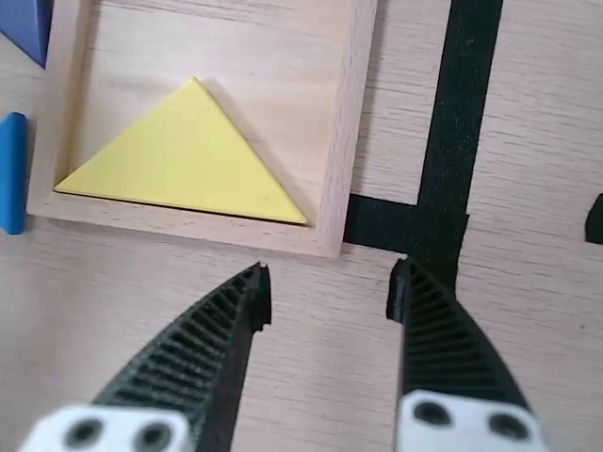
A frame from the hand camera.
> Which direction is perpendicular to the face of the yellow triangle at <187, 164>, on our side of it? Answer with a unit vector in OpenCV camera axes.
[-0.05, 0.04, -1.00]
